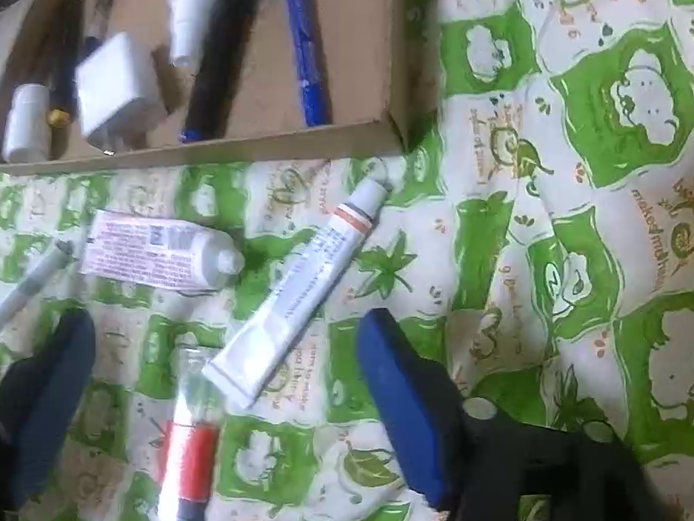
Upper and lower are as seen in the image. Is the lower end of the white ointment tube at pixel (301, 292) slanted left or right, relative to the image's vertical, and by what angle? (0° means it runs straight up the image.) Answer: Left by 36 degrees.
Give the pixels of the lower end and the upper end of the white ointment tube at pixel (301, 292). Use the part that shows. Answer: (219, 398) and (378, 182)
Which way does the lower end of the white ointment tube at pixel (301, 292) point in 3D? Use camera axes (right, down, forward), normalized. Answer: [-0.58, 0.81, 0.04]
